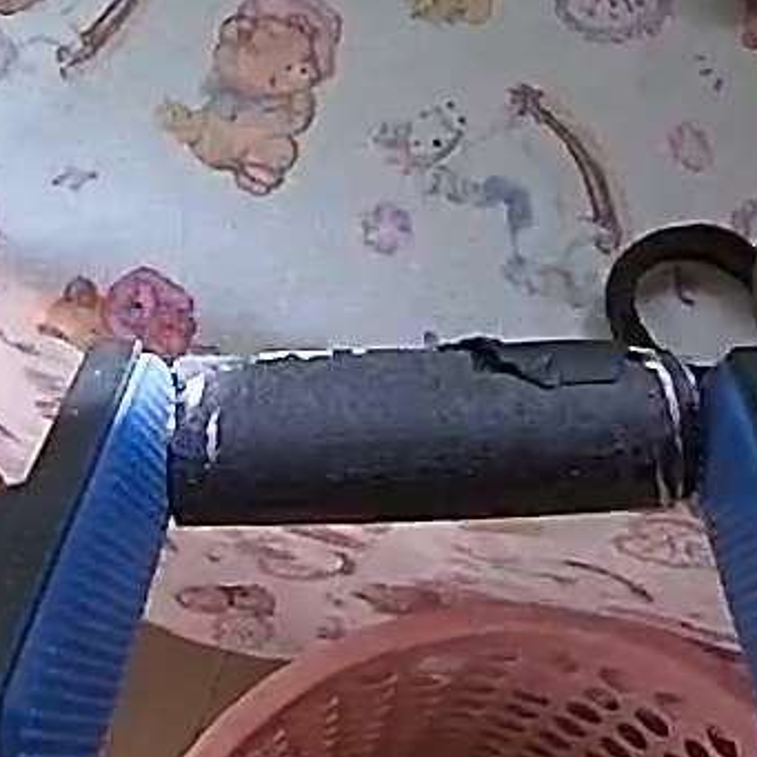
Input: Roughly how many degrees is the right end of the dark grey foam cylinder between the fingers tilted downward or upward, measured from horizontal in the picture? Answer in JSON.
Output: {"direction": "up", "degrees": 4}
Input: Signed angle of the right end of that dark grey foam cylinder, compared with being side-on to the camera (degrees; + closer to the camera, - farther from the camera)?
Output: 1
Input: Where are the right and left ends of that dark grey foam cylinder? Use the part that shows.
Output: [702, 416] and [167, 449]
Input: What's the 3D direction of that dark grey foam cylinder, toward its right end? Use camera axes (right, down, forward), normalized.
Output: (1.00, -0.06, -0.05)
